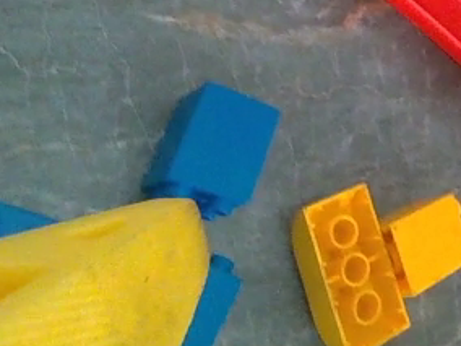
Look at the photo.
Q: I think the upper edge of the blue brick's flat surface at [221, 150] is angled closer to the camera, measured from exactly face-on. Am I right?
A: No.
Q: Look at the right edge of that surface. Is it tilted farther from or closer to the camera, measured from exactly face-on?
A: Farther.
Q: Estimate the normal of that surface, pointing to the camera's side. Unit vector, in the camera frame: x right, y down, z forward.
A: [0.35, -0.13, -0.93]
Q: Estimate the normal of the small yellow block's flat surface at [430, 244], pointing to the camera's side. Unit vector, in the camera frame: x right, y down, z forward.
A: [0.35, -0.14, -0.93]
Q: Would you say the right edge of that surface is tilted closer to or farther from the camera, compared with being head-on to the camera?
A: Farther.
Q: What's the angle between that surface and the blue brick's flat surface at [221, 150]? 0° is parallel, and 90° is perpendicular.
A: 0°.
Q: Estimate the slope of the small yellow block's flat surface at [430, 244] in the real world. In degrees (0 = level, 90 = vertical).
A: 1°.
